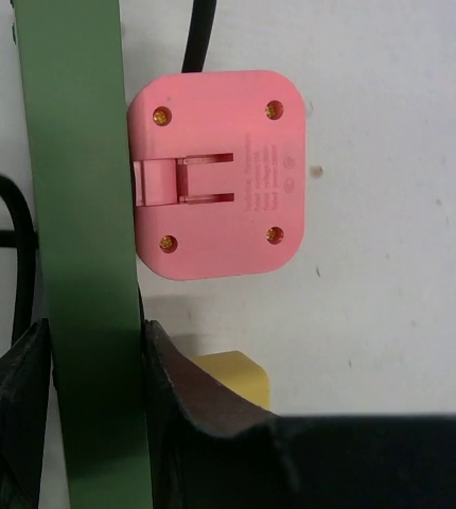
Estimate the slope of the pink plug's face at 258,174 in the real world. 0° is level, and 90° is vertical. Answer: 3°
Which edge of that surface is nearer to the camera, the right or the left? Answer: left
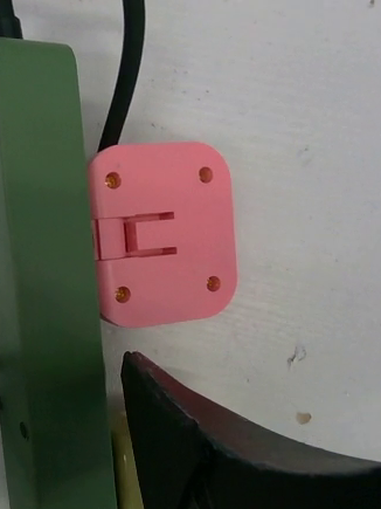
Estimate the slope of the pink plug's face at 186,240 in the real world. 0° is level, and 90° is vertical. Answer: 14°
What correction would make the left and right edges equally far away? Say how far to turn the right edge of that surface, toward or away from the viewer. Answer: turn it toward the viewer by 29°
